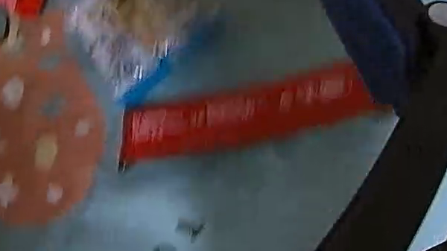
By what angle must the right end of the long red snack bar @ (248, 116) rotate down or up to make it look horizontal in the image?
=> Turn it down by 12°
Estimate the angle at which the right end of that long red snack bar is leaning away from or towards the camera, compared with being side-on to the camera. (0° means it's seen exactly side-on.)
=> Towards by 7°
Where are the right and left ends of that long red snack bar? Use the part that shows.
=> (376, 79) and (115, 136)
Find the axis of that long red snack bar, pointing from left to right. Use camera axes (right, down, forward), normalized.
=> [0.97, -0.17, -0.17]
